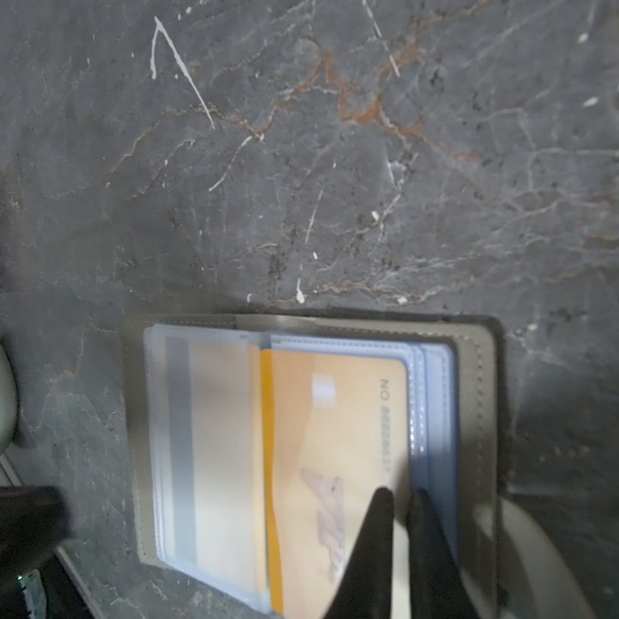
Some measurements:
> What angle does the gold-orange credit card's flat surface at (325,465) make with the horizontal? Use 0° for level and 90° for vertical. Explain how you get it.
Normal (right, down, forward): [-0.67, 0.08, -0.74]
Up: [-0.71, 0.07, -0.70]
Result: 3°
